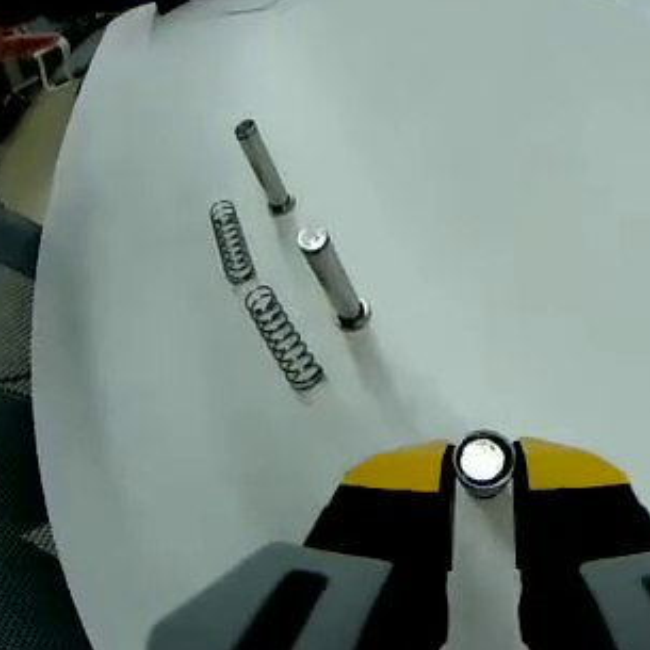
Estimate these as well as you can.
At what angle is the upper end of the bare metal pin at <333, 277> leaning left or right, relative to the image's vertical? Left by 28°.
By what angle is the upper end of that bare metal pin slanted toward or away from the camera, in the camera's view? Toward by 54°.
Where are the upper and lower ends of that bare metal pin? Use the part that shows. <306, 227> and <360, 327>
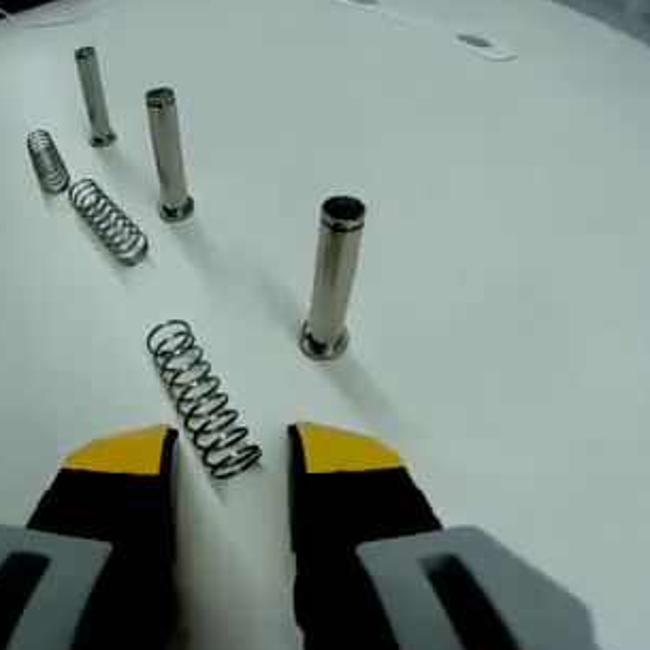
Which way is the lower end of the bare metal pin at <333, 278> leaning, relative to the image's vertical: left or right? Left.
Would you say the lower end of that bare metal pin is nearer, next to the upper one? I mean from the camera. No.
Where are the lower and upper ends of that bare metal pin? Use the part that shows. <320, 359> and <344, 196>
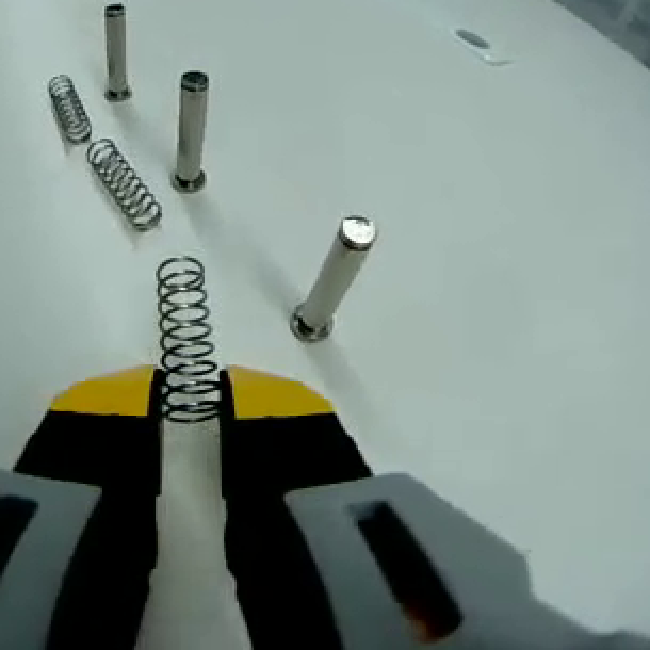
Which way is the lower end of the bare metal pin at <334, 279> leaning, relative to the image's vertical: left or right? Left.
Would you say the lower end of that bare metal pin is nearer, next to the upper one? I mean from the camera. No.
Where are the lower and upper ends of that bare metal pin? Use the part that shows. <301, 339> and <366, 217>
